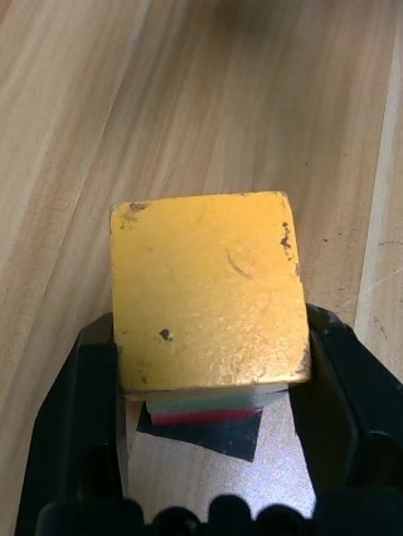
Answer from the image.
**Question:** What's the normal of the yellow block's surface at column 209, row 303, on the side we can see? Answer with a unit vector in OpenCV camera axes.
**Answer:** x=0.06, y=-0.28, z=-0.96

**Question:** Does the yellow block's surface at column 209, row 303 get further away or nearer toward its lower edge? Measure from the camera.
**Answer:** nearer

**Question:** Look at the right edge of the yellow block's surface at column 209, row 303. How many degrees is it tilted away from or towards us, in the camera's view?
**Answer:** away by 5 degrees

